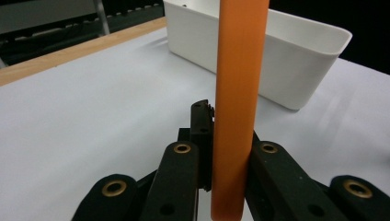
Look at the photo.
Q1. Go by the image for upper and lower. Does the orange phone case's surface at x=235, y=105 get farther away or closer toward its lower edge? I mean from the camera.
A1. farther away

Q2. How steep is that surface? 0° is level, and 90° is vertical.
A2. 66°

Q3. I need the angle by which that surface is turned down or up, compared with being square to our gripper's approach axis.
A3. down by 2°

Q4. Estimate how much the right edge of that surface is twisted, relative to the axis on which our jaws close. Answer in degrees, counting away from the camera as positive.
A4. -3

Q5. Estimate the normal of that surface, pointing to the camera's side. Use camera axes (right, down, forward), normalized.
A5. (-0.06, 0.34, -0.94)

